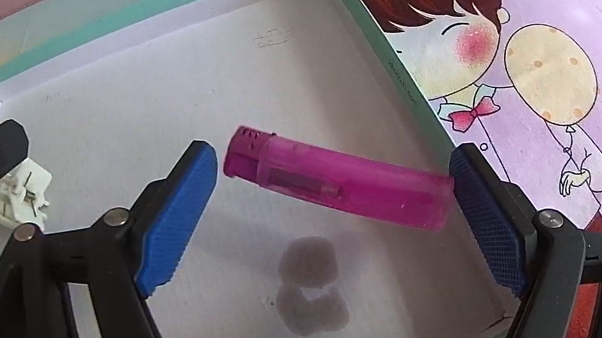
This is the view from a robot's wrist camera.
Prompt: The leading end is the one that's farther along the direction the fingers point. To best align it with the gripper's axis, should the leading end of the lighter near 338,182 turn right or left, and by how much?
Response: Turn it 75 degrees right.

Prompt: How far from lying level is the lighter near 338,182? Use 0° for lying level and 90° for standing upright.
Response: 4 degrees.

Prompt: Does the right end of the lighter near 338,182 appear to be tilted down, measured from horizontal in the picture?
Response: Yes.

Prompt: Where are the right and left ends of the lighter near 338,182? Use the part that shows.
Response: 451,208 and 227,147

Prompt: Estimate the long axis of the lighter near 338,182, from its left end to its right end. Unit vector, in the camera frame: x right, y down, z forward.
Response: (0.94, 0.28, -0.20)

